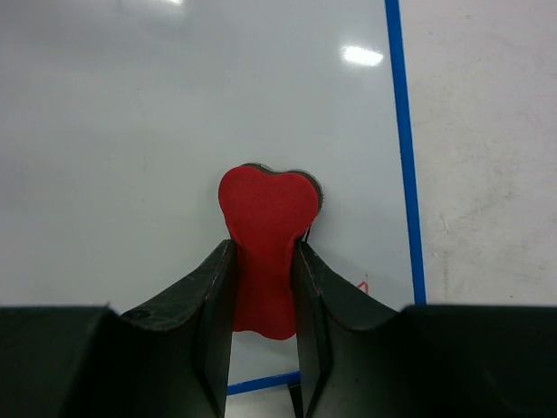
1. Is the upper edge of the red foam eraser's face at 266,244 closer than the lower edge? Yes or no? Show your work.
Normal (right, down, forward): (-0.09, 0.17, -0.98)
Result: Yes
